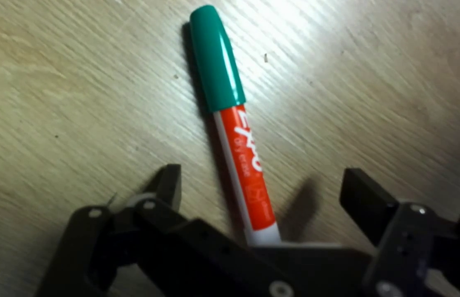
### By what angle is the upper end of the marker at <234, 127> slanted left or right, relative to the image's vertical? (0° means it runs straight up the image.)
Left by 15 degrees.

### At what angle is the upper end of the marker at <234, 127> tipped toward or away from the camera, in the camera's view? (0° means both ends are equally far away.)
Toward by 2 degrees.

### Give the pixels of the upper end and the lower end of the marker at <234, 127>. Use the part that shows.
<202, 6> and <265, 245>

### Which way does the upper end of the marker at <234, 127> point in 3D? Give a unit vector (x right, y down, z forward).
x=-0.25, y=-0.96, z=-0.09

